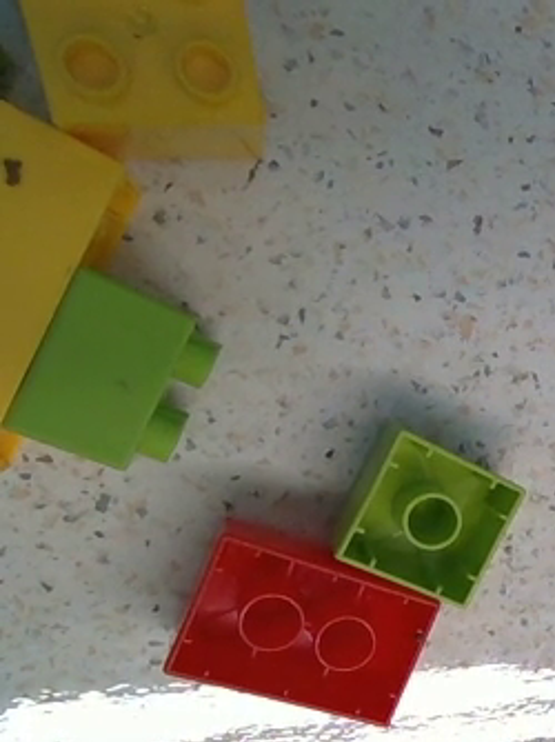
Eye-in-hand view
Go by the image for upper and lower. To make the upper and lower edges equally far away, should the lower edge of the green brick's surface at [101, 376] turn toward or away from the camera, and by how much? turn it toward the camera by 3 degrees
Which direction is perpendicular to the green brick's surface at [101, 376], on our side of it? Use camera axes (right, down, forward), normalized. x=0.02, y=0.04, z=-1.00
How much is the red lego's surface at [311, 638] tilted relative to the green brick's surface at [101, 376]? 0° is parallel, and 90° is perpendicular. 4 degrees
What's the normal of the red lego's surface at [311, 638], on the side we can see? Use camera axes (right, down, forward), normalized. x=-0.03, y=-0.01, z=-1.00
